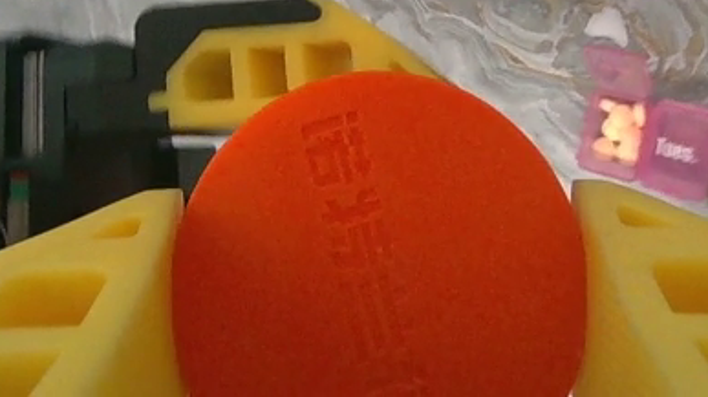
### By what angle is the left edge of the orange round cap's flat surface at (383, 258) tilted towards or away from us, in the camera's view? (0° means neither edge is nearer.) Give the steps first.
Normal (right, down, forward): [-0.01, 0.04, -1.00]
Result: Towards by 2 degrees.

